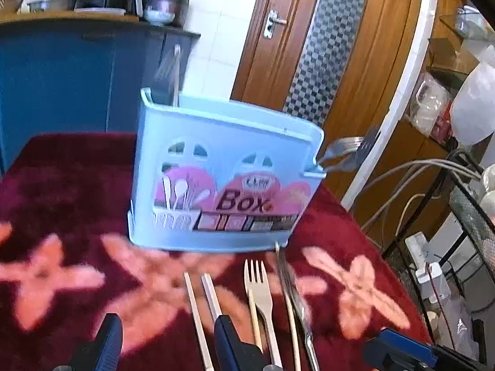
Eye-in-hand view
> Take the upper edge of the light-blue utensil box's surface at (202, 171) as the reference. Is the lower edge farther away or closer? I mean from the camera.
farther away
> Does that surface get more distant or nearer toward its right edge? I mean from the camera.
more distant
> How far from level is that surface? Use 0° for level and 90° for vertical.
89°
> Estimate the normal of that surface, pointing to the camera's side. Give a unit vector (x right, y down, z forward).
[0.29, 0.53, -0.80]
